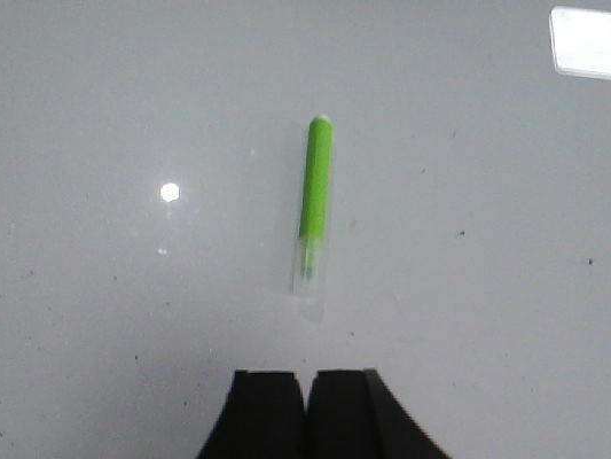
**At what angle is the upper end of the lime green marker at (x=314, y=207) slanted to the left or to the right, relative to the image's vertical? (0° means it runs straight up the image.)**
right by 5°

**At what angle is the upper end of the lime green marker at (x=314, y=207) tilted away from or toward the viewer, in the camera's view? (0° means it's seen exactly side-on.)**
away by 25°

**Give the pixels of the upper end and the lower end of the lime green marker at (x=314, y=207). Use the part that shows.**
(x=322, y=116) and (x=306, y=296)

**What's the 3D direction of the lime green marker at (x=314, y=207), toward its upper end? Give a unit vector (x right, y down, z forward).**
(0.09, -0.93, 0.37)

